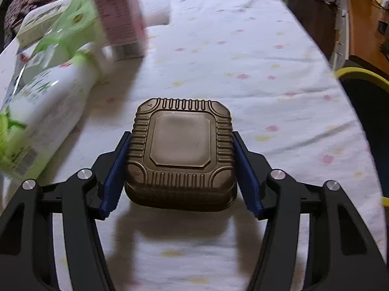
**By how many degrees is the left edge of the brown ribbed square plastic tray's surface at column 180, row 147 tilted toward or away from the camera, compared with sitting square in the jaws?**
3 degrees away from the camera.

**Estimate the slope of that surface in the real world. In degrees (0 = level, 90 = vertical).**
4 degrees.

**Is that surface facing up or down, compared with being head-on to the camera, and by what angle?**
27 degrees up.

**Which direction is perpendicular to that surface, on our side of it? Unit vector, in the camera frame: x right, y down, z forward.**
x=0.02, y=-0.46, z=-0.89

